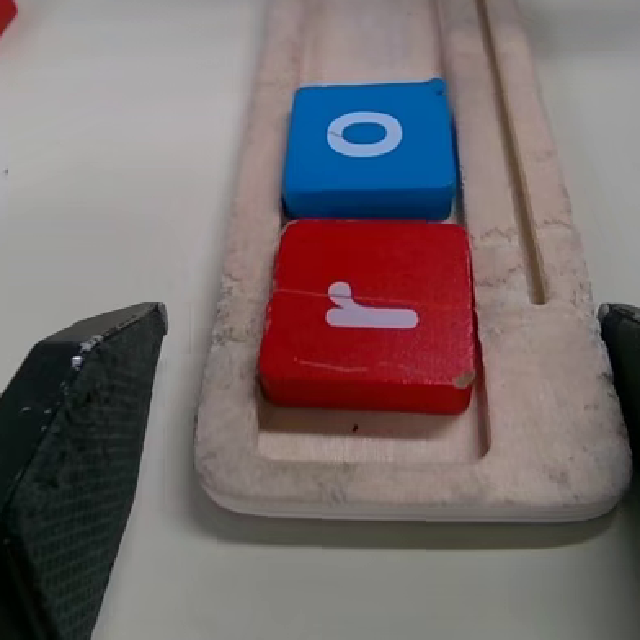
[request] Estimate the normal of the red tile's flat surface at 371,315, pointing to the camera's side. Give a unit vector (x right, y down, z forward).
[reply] x=-0.05, y=-0.57, z=-0.82
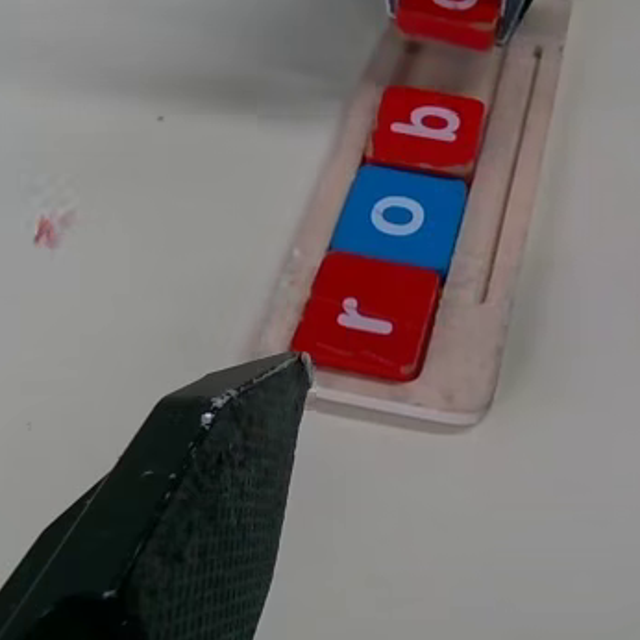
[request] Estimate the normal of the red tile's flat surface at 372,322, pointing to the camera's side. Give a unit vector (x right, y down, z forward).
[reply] x=-0.11, y=-0.48, z=-0.87
